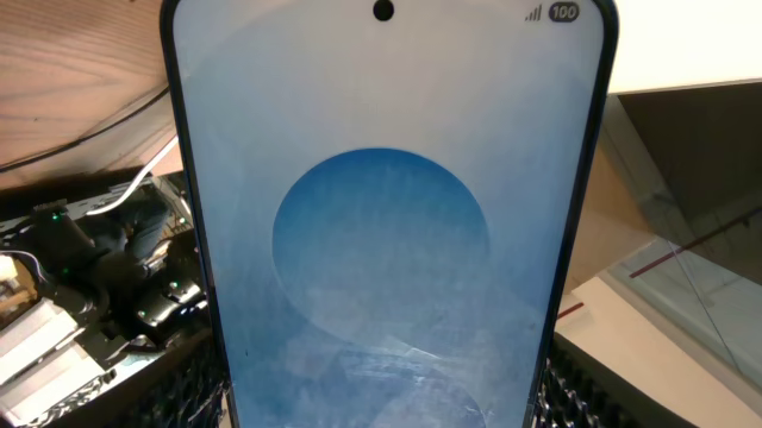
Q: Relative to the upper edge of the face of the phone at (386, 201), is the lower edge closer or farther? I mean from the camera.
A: farther
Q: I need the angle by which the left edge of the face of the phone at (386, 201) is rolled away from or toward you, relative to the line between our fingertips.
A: 3 deg away from me
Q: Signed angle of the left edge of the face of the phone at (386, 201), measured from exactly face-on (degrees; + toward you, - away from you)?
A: -3
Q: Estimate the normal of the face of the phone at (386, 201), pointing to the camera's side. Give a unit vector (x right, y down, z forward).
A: (-0.06, 0.34, -0.94)
